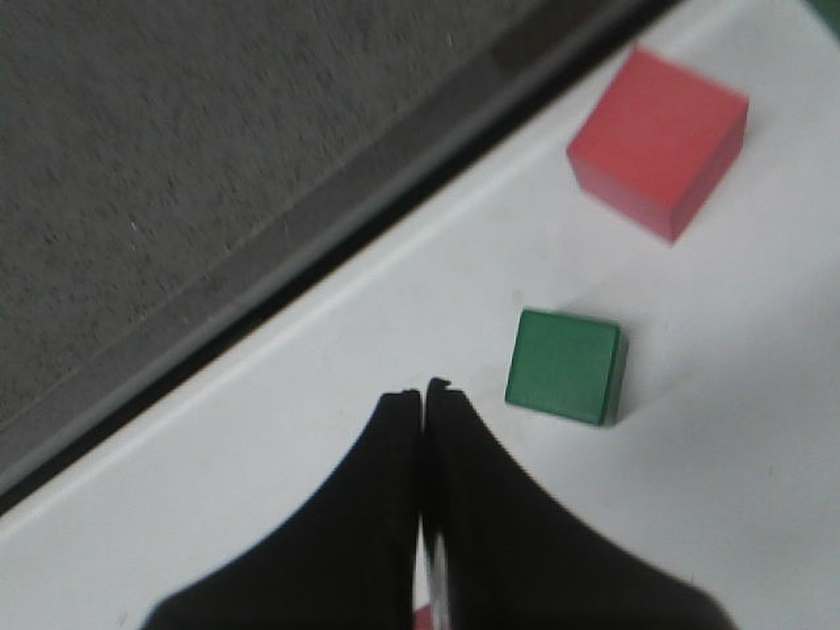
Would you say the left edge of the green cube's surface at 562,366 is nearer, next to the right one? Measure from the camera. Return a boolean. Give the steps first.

Normal (right, down, forward): x=-0.39, y=-0.11, z=-0.91
Result: False

